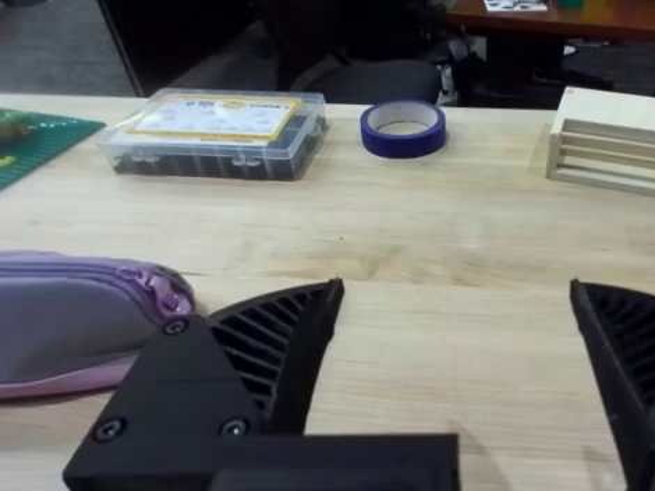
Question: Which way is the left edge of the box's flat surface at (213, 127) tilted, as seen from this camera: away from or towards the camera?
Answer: away from the camera

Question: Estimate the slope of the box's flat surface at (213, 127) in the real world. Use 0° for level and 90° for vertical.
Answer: 0 deg

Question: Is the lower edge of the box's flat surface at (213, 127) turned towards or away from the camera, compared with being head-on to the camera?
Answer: towards the camera

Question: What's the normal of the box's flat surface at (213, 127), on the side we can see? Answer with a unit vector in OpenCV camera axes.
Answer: [-0.15, -0.75, -0.64]

